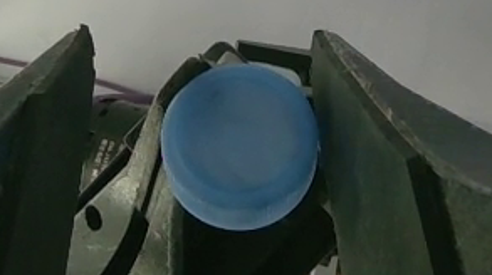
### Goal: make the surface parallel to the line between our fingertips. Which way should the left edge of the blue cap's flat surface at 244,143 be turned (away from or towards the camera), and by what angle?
Turn it towards the camera by 7°.

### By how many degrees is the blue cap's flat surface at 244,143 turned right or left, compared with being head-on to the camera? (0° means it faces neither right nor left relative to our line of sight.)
Left by 5°.

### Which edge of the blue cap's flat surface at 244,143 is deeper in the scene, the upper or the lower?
Upper.

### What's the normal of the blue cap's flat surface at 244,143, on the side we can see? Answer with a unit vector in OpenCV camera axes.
x=-0.08, y=-0.27, z=-0.96

